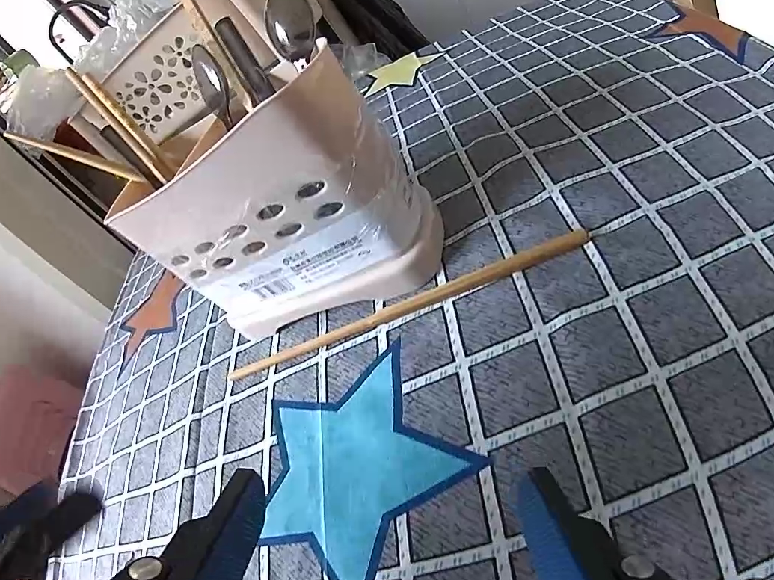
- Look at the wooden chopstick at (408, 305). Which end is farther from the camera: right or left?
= The left end
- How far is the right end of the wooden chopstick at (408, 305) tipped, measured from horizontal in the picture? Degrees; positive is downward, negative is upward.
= -22
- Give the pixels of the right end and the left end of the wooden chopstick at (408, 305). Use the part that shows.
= (589, 236) and (229, 380)
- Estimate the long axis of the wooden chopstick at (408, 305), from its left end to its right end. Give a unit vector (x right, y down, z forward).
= x=0.86, y=-0.37, z=-0.36
